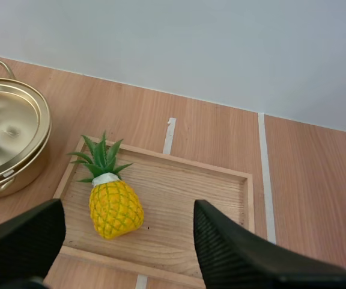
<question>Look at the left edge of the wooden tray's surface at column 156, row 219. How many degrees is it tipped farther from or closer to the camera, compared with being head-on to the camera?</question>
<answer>6° closer</answer>
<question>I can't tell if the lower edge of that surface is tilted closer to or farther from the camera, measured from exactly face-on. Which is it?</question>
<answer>Closer</answer>
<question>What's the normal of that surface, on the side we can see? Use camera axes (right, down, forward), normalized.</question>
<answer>x=0.16, y=-0.54, z=-0.83</answer>
